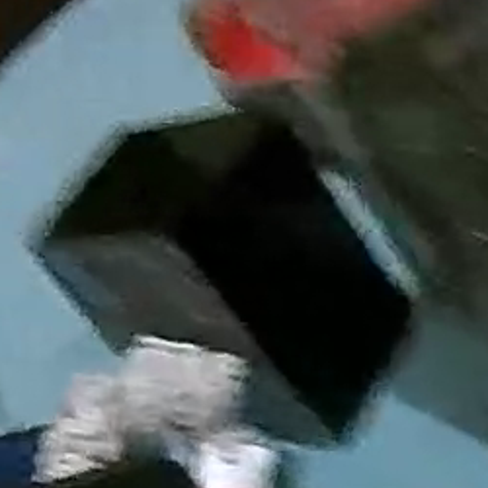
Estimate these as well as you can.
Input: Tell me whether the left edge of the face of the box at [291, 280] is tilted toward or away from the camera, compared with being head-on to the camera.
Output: toward
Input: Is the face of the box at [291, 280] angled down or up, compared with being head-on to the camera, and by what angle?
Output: 0°
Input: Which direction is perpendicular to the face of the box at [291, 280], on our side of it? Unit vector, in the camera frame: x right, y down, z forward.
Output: x=0.59, y=-0.01, z=-0.81
